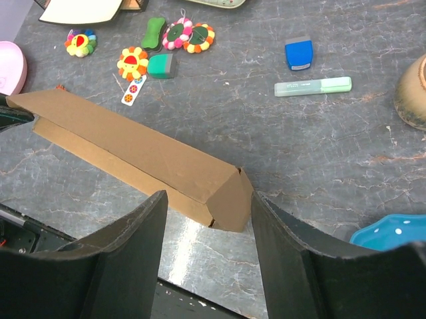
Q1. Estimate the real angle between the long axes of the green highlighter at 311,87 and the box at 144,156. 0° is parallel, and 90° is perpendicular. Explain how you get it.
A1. Ends: right 351,83; left 274,91
Axis, left to right (right, down, forward): [0.95, -0.02, -0.30]
Other ends: right 252,210; left 12,89
Other axis, left to right: [0.86, 0.39, -0.33]
Result: 24 degrees

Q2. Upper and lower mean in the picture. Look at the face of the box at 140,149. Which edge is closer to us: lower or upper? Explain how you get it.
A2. Normal (right, down, forward): [0.11, -0.78, -0.62]
Result: The lower edge

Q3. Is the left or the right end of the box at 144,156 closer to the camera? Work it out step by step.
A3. Ends: right 252,210; left 12,89
Axis, left to right (right, down, forward): [0.86, 0.39, -0.33]
Result: The right end

